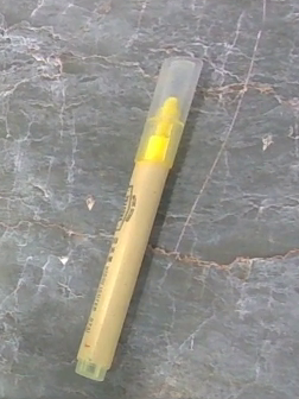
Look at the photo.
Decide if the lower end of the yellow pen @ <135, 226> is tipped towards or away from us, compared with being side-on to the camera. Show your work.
Ends: lower <88, 378>; upper <186, 57>
Axis, upper to lower (right, down, forward): x=-0.23, y=0.95, z=-0.21
Result: towards us

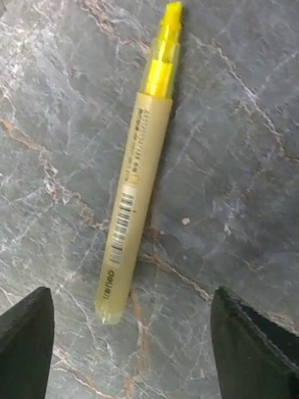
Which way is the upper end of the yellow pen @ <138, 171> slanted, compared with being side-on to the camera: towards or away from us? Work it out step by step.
Ends: upper <176, 0>; lower <105, 323>
Axis, lower to upper (right, down, forward): x=0.22, y=-0.94, z=-0.26
Result: towards us

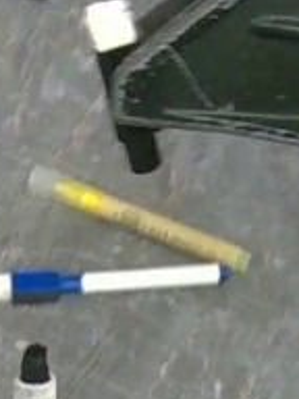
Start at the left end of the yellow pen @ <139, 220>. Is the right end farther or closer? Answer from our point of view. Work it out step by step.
Ends: right <248, 263>; left <29, 176>
Axis, left to right (right, down, forward): x=0.92, y=0.36, z=-0.17
Result: closer

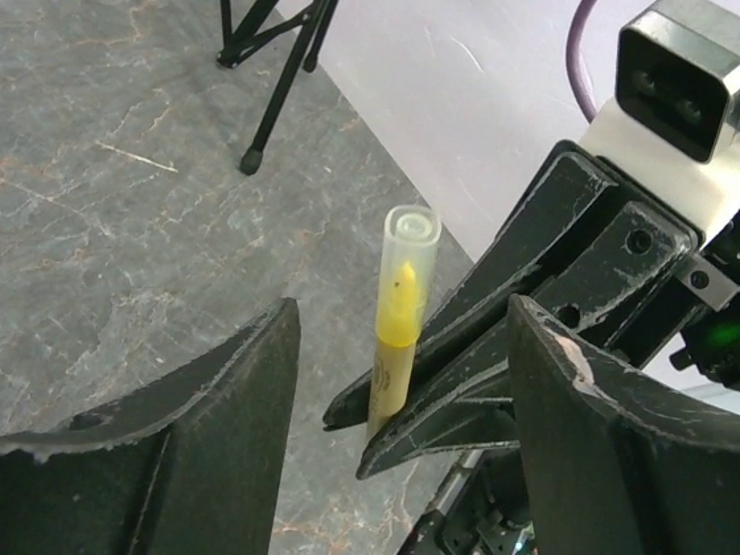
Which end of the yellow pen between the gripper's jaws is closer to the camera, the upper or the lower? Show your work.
Ends: upper <416, 206>; lower <382, 441>
Axis, lower to upper (right, down, forward): x=0.06, y=-0.69, z=-0.72
Result: the upper end

